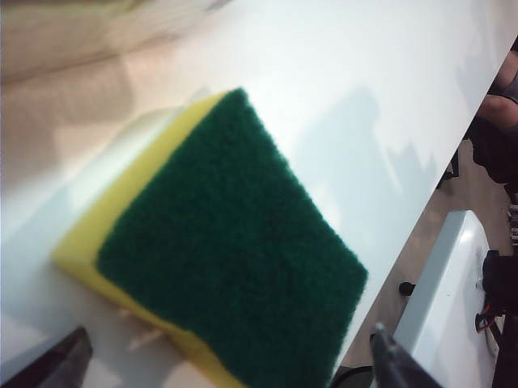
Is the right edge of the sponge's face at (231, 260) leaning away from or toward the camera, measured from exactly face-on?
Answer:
Away.
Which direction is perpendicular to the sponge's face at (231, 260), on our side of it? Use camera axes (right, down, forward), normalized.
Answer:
x=0.70, y=-0.08, z=-0.71
